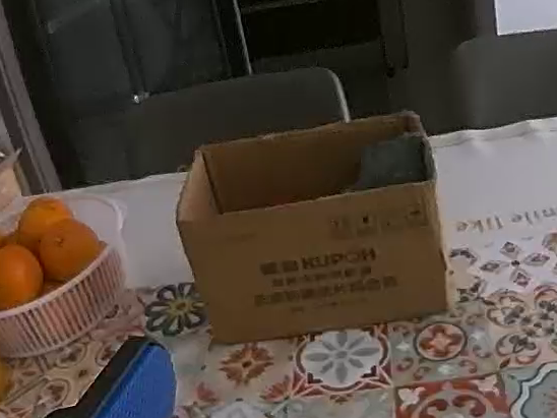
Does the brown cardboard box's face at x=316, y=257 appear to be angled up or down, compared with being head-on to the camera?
Down

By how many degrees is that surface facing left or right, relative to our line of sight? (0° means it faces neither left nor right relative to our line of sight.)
1 deg left

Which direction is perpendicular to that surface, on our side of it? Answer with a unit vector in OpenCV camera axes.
x=-0.07, y=0.54, z=-0.84

